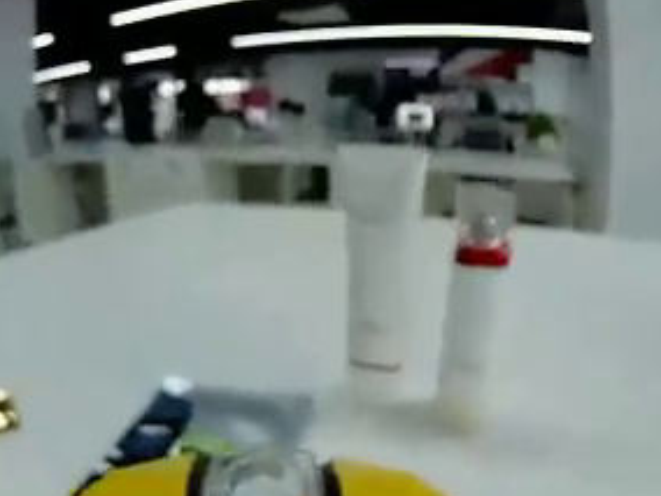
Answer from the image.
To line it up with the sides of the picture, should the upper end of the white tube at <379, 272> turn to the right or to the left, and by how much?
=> turn it 2 deg left
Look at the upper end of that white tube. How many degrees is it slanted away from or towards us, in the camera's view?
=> 16 deg towards
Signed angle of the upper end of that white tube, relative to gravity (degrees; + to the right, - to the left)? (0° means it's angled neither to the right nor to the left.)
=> -2
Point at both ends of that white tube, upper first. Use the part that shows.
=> <382, 145> and <372, 398>
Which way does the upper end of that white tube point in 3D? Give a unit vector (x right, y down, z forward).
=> [0.01, -0.98, -0.21]
